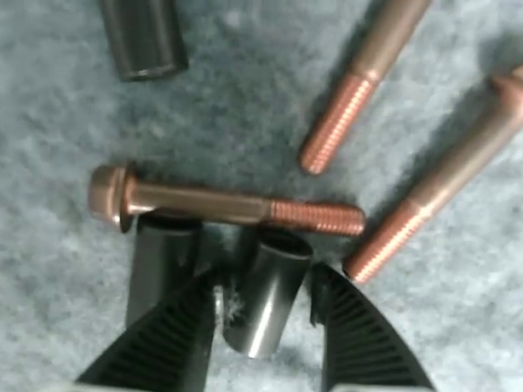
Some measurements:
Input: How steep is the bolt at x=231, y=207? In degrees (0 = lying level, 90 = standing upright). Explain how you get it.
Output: Ends: right x=365, y=221; left x=88, y=192
Axis, left to right (right, down, forward): [0.99, 0.11, 0.11]
Up: [0.04, 0.31, -0.95]
Result: 2°.
